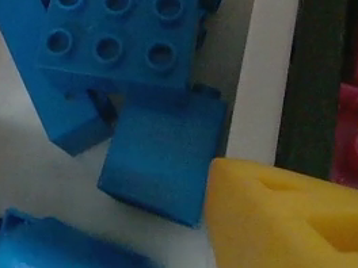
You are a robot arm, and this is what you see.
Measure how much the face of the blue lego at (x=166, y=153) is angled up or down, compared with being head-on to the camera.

12° up

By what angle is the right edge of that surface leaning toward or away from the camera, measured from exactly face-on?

4° toward

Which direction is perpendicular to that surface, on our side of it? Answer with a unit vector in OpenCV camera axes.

(-0.06, -0.25, -0.97)

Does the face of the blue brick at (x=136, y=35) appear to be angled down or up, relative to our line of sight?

up

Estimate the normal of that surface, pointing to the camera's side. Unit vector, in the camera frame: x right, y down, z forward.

(-0.05, -0.19, -0.98)

